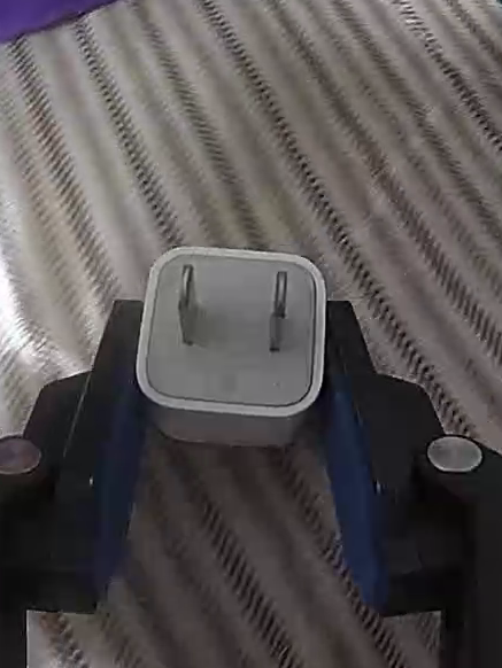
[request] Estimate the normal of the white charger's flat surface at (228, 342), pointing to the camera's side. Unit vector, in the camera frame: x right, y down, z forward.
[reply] (0.06, -0.27, -0.96)
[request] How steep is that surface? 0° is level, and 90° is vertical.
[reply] 3°
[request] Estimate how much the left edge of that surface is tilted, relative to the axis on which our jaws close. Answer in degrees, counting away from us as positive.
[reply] -1
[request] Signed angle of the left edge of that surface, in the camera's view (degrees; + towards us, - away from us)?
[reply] 2
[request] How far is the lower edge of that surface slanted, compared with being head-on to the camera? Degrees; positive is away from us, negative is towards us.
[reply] -15
